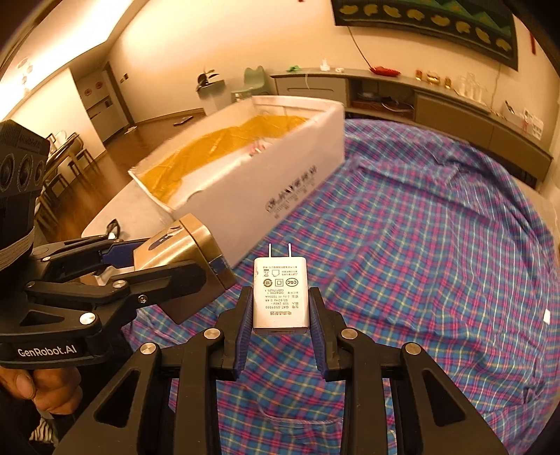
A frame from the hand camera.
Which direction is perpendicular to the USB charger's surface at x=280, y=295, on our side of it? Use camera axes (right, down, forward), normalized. (-0.07, -0.58, -0.81)
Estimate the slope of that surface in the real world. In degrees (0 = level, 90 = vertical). 9°.
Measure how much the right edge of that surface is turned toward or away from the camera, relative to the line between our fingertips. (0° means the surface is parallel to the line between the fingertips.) Toward the camera by 4°.
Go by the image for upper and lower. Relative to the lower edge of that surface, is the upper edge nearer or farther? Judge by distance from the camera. Farther.
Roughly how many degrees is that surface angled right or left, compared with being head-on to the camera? Left by 4°.
